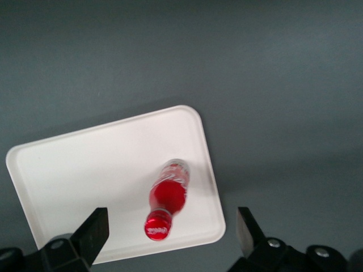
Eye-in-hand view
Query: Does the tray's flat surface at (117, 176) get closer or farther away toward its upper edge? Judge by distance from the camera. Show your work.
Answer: Normal (right, down, forward): (-0.06, 0.16, -0.99)
Result: Closer.
